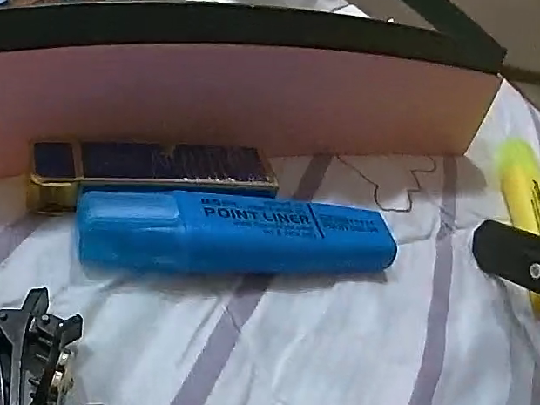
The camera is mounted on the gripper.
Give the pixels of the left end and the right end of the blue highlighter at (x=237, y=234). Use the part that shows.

(x=76, y=228) and (x=396, y=244)

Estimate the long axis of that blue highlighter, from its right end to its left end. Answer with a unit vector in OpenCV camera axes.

(-0.91, -0.05, -0.42)

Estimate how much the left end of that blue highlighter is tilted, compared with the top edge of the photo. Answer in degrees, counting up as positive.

3

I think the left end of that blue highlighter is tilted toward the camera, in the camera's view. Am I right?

yes

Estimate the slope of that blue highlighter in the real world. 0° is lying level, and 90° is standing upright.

1 degree

